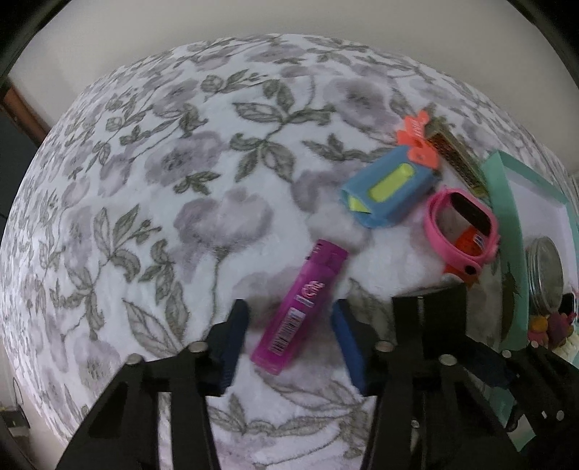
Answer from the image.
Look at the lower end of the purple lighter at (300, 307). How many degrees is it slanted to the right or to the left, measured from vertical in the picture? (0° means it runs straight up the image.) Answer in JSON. {"direction": "left", "degrees": 30}
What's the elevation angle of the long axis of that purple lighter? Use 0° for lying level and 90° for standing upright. 0 degrees
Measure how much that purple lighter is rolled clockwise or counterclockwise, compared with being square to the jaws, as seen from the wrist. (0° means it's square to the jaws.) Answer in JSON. {"direction": "CW", "degrees": 33}
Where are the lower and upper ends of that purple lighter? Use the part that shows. (263, 369) and (335, 244)
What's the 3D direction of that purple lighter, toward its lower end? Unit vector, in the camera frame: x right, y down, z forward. [-0.50, 0.83, -0.27]
